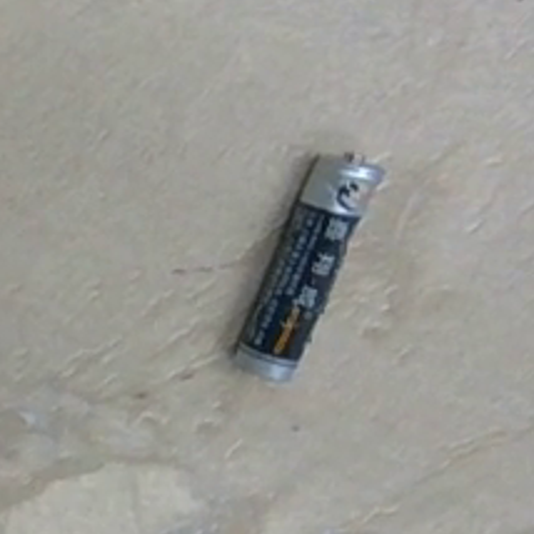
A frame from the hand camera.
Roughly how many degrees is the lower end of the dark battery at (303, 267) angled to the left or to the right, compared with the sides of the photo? 24° to the left
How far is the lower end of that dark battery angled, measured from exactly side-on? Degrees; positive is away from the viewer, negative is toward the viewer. 9
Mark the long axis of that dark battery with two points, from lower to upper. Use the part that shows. (255, 375) and (353, 155)
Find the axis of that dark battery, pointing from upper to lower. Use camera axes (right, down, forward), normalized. [-0.34, 0.93, 0.17]
